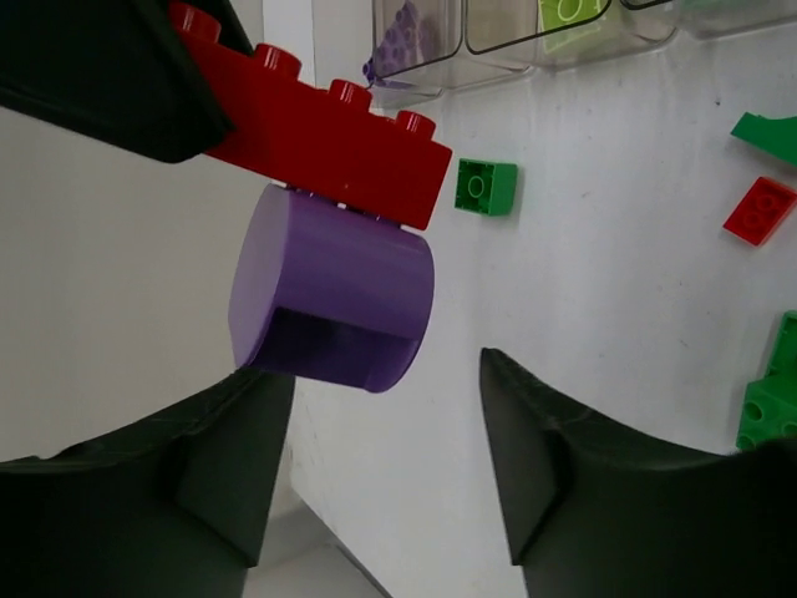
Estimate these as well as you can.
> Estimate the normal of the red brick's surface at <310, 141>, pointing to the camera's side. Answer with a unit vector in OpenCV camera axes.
[0.33, 0.32, -0.89]
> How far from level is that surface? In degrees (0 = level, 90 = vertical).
72°
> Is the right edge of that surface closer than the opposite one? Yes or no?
no
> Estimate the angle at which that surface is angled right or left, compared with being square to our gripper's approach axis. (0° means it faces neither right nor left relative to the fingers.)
right by 22°
